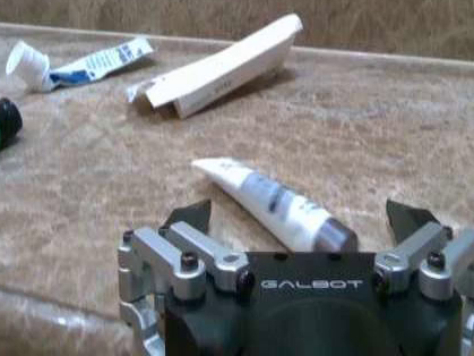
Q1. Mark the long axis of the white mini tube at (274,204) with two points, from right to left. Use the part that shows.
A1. (355,255) and (195,154)

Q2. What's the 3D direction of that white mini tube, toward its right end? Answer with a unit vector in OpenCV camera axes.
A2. x=0.68, y=0.32, z=-0.66

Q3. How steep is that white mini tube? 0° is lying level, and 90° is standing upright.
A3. 28°

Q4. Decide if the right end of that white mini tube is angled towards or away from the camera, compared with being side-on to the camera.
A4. towards

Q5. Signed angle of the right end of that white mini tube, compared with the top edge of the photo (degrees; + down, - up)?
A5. 32

